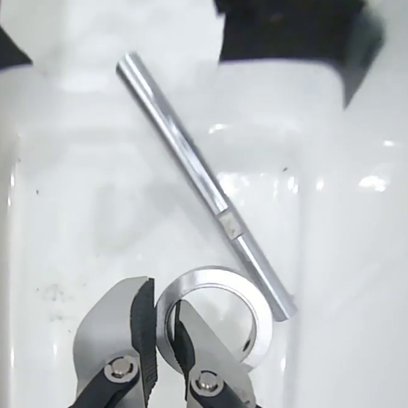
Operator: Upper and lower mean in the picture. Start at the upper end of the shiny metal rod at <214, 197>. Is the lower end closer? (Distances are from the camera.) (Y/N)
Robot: Y
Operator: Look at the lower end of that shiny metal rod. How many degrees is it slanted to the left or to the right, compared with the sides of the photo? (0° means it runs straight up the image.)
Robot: To the right by 33 deg.
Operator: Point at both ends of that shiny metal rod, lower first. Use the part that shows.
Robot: <289, 318> and <122, 58>
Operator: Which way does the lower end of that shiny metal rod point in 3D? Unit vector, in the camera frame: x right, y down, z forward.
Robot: [0.56, 0.82, -0.12]
